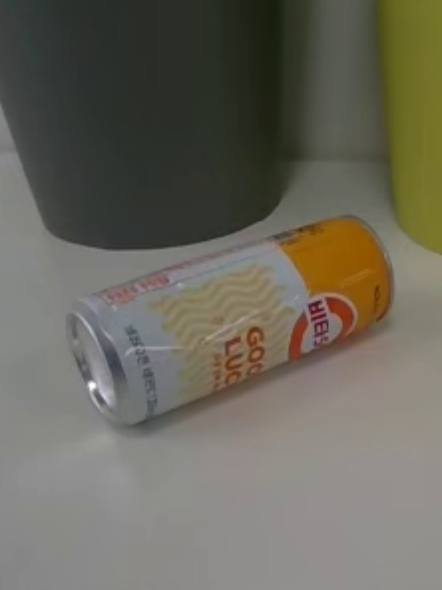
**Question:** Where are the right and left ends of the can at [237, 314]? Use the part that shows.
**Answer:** [387, 257] and [80, 373]

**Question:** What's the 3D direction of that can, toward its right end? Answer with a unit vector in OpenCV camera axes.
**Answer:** (0.86, -0.32, 0.40)

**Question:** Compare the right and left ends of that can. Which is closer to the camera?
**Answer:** The left end.

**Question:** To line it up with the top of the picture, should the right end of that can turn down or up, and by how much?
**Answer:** Turn it down by 21°.

